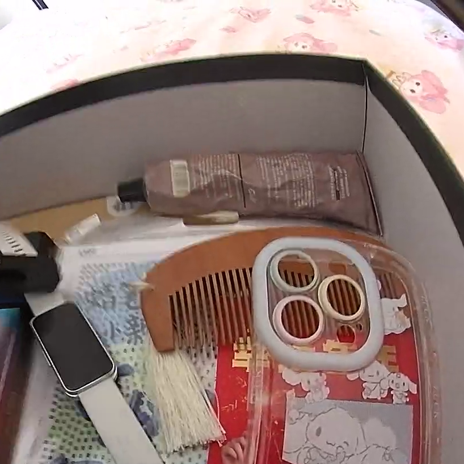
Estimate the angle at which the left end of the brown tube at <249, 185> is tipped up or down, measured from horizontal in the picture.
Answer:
Up by 1 degree
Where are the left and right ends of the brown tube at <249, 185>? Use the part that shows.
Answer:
<117, 193> and <379, 197>
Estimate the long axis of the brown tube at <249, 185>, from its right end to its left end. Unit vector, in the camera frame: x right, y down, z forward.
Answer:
x=-1.00, y=0.03, z=0.03
